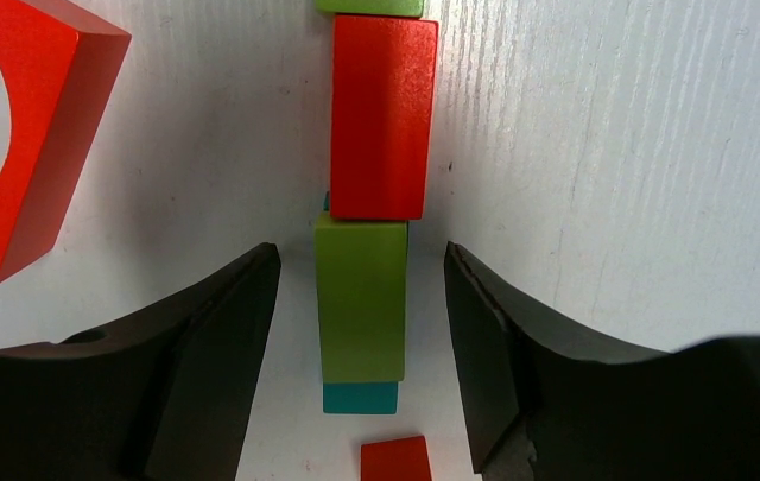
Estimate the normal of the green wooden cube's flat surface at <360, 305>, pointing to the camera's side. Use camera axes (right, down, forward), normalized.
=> x=0.02, y=0.39, z=-0.92
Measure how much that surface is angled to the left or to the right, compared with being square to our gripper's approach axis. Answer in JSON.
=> {"direction": "right", "degrees": 1}
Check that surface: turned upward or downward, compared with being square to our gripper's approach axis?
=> Up
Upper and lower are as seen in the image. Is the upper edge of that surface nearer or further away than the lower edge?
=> Nearer
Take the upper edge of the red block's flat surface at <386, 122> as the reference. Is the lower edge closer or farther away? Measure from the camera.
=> Farther away
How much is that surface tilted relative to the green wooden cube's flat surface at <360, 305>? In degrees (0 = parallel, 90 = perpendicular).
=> 1°
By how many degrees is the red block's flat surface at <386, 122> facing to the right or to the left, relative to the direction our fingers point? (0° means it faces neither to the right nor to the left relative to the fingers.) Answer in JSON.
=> {"direction": "right", "degrees": 3}
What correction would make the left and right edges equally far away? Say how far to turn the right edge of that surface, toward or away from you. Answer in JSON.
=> {"turn": "toward", "degrees": 3}
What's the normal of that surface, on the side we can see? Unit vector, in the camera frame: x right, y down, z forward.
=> x=0.03, y=0.40, z=-0.92
